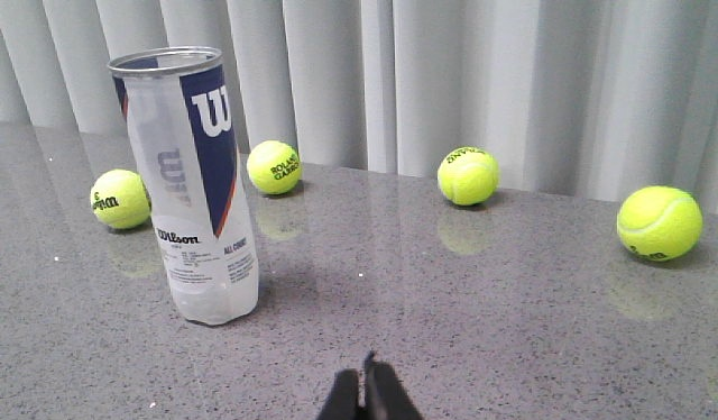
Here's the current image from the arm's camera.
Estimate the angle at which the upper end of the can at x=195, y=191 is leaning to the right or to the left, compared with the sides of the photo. To the left by 12 deg.
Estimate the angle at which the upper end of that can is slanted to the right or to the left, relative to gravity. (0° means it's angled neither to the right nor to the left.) To the left by 1 deg.
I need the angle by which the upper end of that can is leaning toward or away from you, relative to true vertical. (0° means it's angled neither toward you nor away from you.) Toward me by 8 deg.
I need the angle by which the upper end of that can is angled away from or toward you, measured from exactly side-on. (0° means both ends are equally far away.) Toward me by 29 deg.
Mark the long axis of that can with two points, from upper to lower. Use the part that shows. x=164, y=48 and x=224, y=322
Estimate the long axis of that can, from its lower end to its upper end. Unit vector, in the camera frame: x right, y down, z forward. (-0.02, -0.86, -0.51)
